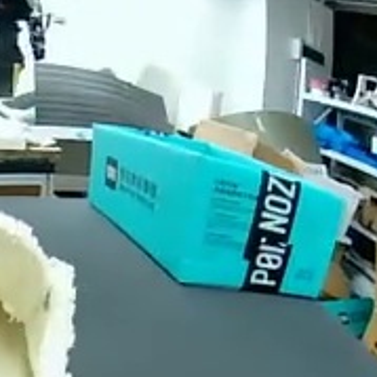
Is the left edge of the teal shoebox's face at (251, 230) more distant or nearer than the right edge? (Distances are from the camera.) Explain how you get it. Normal (right, down, forward): [0.46, 0.24, -0.86]
Result: Nearer.
